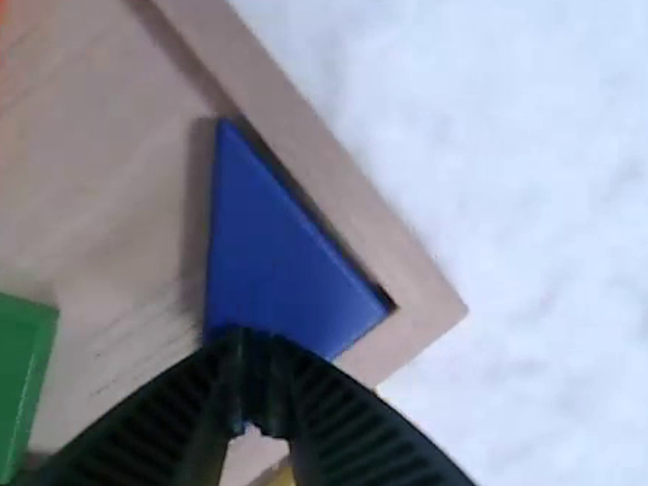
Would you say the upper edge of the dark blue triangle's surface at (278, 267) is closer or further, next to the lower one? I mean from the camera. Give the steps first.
Normal (right, down, forward): x=0.06, y=0.25, z=-0.97
Result: closer
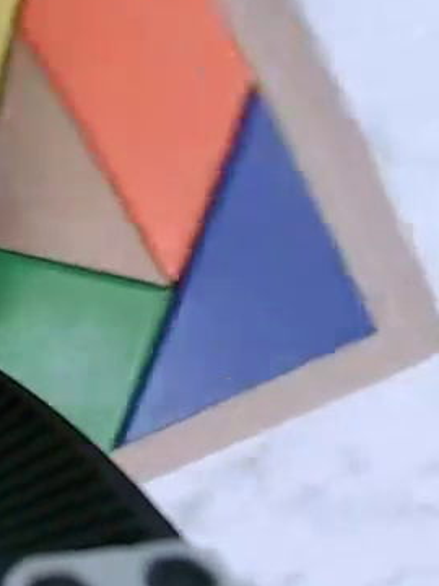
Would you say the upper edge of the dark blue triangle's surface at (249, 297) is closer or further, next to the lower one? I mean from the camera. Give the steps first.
Normal (right, down, forward): x=0.29, y=0.43, z=-0.86
Result: closer
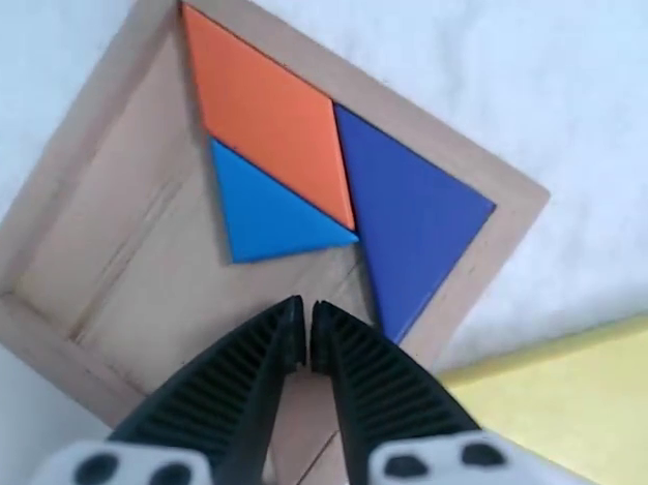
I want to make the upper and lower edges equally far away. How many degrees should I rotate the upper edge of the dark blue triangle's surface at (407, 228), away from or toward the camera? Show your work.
Normal (right, down, forward): x=-0.11, y=0.03, z=-0.99
Result: 0°
